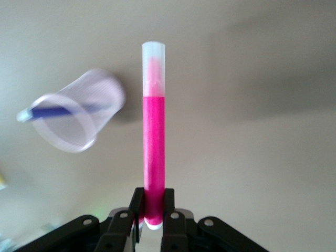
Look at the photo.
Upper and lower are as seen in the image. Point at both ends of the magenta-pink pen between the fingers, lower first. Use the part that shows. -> 154,229 and 153,41
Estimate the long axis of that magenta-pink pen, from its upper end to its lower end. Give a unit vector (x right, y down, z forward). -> x=0.00, y=1.00, z=0.06
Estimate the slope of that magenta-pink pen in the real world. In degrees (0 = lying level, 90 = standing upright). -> 32 degrees.
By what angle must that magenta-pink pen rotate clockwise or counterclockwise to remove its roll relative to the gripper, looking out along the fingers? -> Turn it 1 degree counterclockwise.
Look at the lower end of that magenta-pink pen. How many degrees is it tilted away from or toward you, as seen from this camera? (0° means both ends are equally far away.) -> 7 degrees away from me.
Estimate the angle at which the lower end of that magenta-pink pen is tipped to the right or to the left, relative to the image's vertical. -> 0 degrees.
